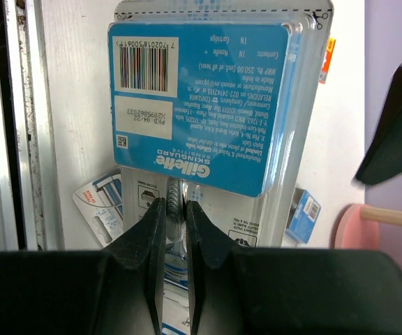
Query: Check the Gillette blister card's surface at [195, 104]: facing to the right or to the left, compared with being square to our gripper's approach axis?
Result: Left.
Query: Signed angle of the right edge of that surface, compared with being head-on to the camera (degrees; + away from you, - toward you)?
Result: -21
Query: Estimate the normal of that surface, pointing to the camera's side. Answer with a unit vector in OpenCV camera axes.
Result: x=-0.35, y=0.32, z=-0.88
